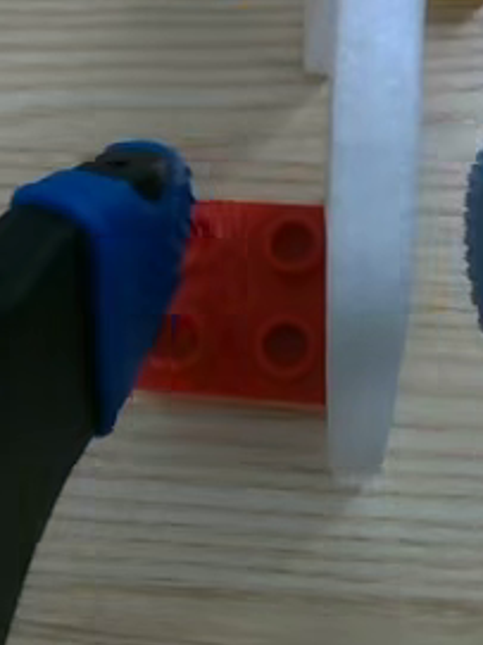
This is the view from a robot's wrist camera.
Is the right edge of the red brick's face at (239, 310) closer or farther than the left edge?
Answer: closer
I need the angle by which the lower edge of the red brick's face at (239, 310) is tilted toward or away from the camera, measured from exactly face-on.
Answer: away from the camera by 4 degrees
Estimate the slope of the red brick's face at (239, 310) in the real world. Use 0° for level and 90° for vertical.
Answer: 16 degrees
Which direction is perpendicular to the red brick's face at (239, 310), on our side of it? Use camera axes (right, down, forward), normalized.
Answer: (-0.17, 0.08, -0.98)
